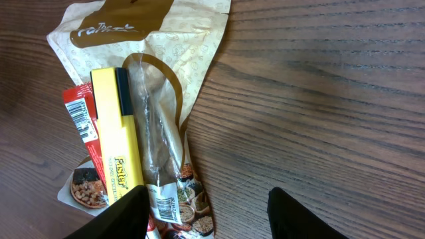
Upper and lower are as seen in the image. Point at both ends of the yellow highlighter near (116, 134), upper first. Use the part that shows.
(107, 68) and (127, 200)
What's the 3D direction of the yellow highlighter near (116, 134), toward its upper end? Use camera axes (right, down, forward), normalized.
[-0.10, -0.99, -0.11]
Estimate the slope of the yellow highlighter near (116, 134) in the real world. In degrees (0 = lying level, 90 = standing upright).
0°.
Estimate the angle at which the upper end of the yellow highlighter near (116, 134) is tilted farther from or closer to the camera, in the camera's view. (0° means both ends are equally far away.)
7° closer.
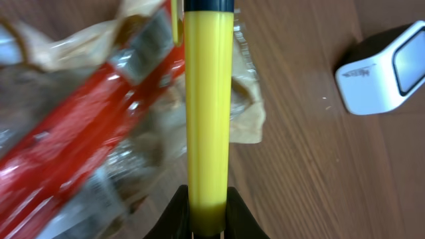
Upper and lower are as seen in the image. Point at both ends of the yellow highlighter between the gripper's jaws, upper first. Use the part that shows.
(207, 0) and (209, 236)
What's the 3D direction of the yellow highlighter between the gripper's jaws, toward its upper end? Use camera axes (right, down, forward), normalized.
[0.00, -0.96, -0.27]
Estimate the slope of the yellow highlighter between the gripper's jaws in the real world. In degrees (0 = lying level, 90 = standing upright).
15°.
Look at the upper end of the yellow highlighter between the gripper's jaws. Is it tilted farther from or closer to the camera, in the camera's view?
Closer.
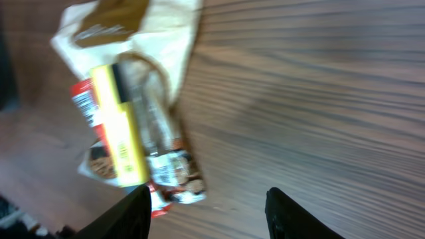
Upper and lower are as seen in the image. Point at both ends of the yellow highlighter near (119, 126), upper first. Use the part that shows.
(103, 65) and (135, 185)
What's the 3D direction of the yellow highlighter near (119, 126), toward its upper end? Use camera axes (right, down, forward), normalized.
[-0.17, -0.96, -0.21]
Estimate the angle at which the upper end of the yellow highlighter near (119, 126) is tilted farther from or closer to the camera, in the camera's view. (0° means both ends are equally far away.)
9° closer.
